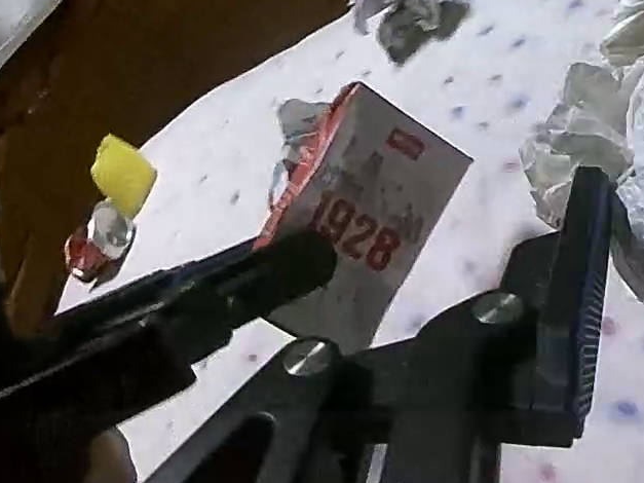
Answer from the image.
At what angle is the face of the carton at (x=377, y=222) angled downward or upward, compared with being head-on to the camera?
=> 8° downward
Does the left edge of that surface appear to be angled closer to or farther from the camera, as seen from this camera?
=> closer to the camera
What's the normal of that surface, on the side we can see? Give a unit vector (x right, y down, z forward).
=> x=0.40, y=0.15, z=-0.91
